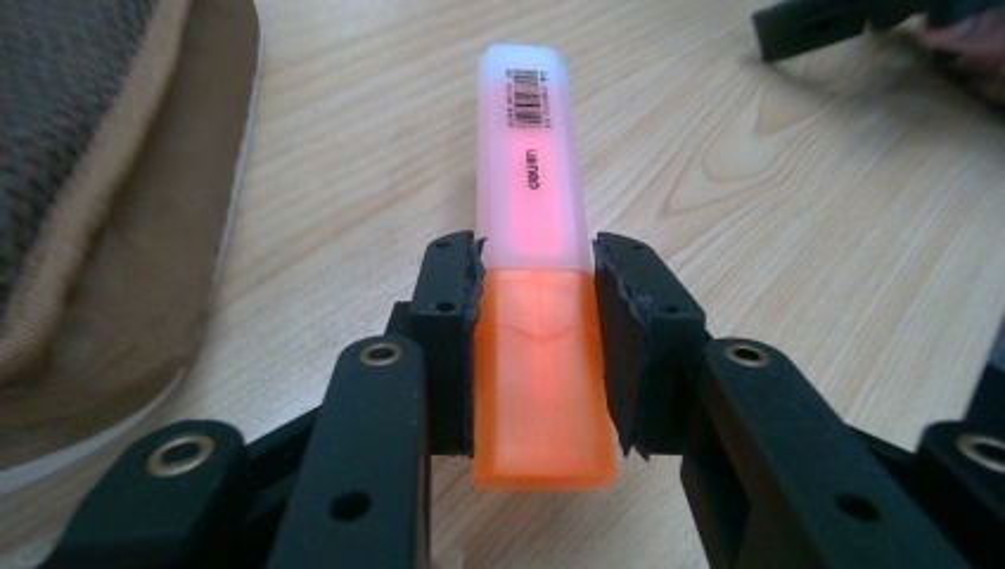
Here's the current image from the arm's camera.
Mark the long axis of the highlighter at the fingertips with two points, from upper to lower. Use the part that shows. (524, 43) and (542, 489)
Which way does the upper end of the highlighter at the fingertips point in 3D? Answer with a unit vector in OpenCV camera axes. [-0.01, -0.88, 0.47]
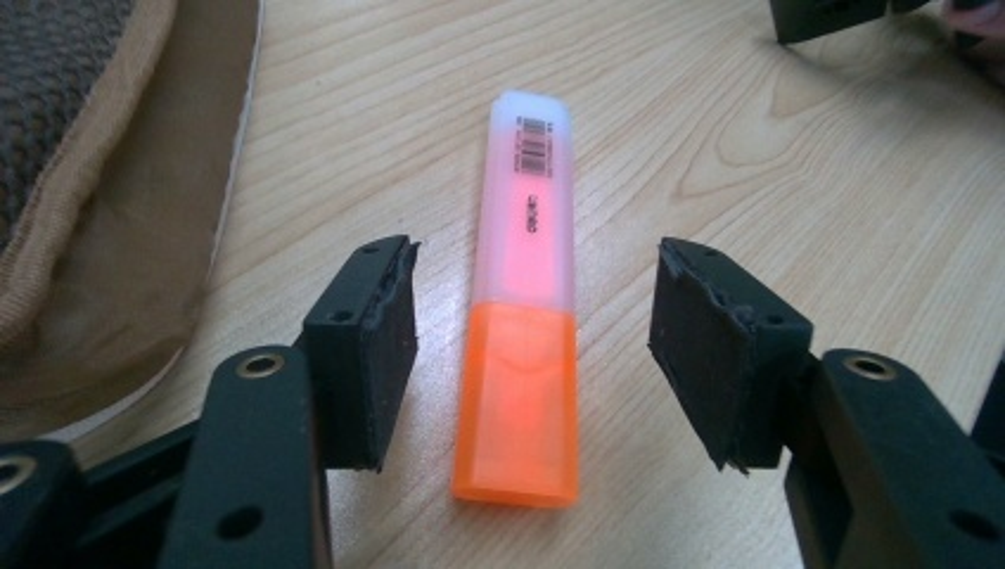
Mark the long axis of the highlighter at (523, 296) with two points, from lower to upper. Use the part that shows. (518, 504) and (528, 91)
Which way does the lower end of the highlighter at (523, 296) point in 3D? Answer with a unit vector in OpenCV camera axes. [-0.04, 0.82, -0.57]
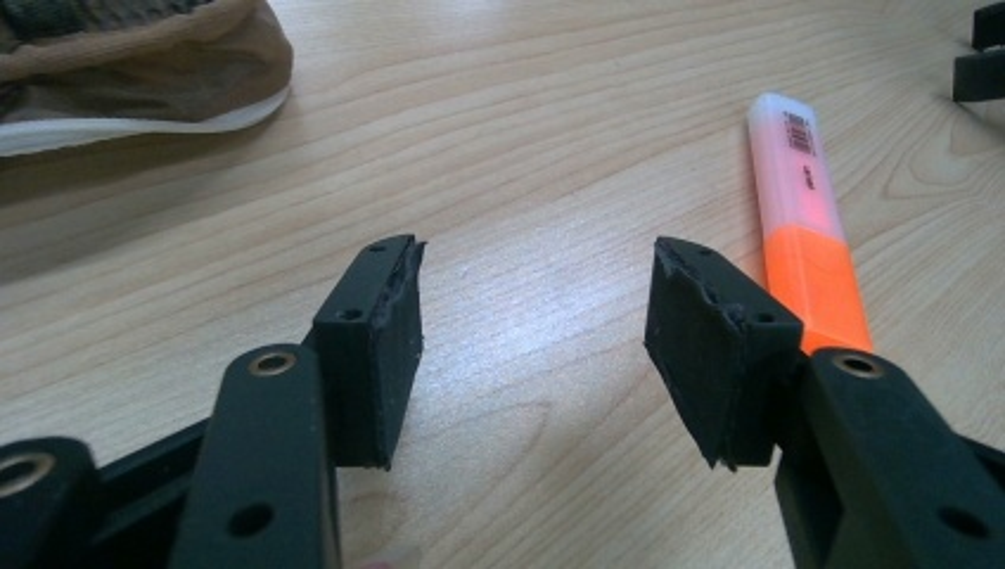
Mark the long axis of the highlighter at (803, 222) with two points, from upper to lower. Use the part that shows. (775, 90) and (831, 354)
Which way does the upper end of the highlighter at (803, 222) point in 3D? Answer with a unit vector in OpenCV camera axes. [0.21, -0.77, 0.60]
